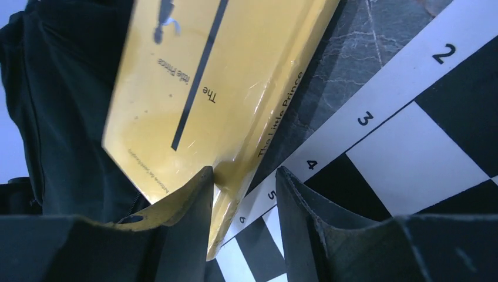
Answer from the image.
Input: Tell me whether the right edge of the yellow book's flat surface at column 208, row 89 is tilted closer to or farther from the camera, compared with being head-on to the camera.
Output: Closer
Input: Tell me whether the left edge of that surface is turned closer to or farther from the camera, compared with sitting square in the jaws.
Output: Farther
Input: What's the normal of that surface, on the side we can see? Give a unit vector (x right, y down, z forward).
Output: (-0.56, 0.06, -0.83)
